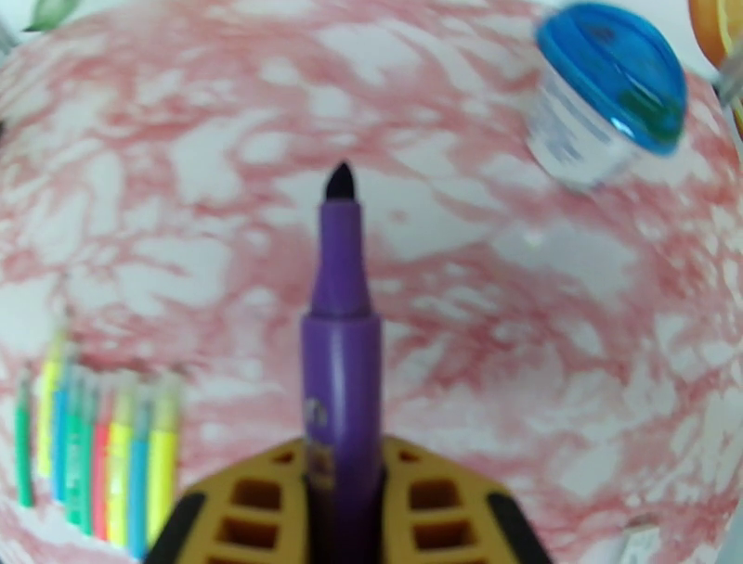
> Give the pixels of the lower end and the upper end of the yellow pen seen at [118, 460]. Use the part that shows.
[117, 547] and [128, 371]
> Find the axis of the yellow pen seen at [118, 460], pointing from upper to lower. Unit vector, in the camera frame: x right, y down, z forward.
(-0.12, 0.95, -0.29)
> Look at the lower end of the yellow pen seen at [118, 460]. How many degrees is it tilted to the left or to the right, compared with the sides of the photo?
4° left
